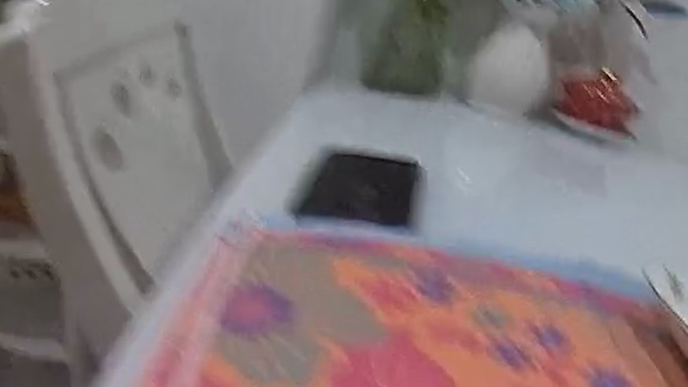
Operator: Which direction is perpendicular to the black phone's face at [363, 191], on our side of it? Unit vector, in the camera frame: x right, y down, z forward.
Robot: [0.16, -0.92, -0.35]
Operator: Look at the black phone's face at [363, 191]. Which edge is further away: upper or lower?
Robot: The upper edge
